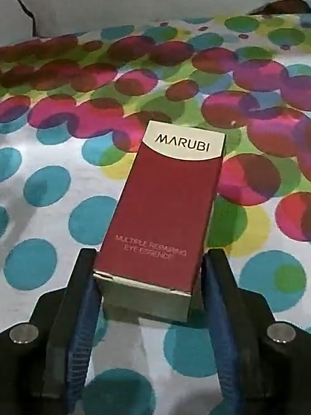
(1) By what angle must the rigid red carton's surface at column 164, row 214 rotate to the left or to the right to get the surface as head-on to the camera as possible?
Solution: turn it to the left by 1°
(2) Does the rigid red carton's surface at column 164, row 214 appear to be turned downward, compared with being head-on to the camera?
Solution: no
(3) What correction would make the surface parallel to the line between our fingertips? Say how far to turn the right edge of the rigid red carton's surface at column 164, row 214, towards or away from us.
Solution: turn it away from us by 1°
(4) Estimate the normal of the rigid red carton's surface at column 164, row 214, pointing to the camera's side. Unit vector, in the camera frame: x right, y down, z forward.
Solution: (0.00, -0.52, -0.85)
